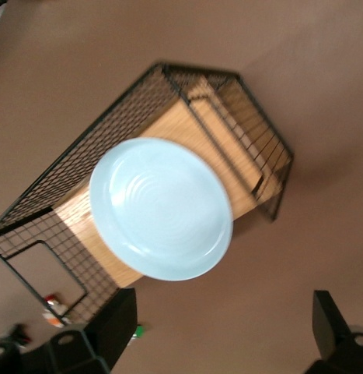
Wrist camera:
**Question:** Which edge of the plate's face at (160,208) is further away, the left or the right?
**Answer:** the left edge

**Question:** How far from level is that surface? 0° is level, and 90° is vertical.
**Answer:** 2 degrees

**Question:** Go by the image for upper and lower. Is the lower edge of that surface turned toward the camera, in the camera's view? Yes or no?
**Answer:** no

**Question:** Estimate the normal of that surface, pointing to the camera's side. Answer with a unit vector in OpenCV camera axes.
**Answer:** x=-0.39, y=0.31, z=-0.87

